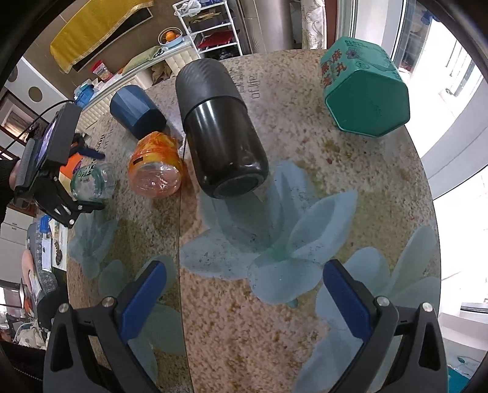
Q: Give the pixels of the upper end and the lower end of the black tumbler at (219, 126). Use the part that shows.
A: (199, 59) and (240, 195)
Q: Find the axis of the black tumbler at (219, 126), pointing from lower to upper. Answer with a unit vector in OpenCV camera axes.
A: (-0.28, -0.94, 0.21)
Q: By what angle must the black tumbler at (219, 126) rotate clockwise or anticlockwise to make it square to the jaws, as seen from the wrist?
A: turn it clockwise by 18°
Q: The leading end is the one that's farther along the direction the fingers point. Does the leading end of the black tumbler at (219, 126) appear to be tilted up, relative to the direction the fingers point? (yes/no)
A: yes
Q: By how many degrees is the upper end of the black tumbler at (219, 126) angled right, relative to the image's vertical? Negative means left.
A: -16
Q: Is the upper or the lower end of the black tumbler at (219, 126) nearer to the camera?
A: the lower end
